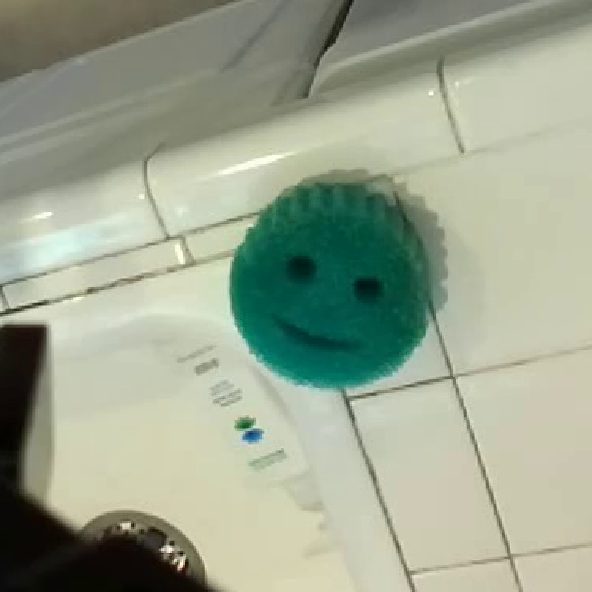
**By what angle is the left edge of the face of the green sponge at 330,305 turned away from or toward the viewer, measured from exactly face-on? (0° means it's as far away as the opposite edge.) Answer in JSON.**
{"direction": "away", "degrees": 2}

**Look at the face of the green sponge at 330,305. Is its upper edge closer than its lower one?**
Yes

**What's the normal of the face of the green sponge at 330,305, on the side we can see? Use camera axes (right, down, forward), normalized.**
x=-0.06, y=0.31, z=-0.95

